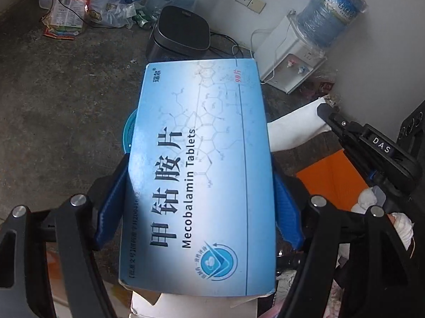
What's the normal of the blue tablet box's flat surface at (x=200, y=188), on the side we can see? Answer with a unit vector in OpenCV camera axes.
x=-0.02, y=-0.36, z=-0.93
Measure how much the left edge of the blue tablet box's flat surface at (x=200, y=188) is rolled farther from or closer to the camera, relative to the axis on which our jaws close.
6 deg farther
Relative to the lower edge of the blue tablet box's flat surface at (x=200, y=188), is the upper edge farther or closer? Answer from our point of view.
farther
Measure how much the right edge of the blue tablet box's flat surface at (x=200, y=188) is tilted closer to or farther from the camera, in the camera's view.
4 deg closer
